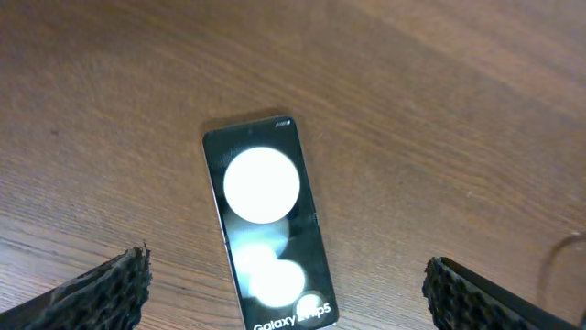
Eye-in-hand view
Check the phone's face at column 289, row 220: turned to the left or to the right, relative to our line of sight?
to the right
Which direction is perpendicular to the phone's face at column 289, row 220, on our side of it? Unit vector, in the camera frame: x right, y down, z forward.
x=0.16, y=-0.04, z=-0.99
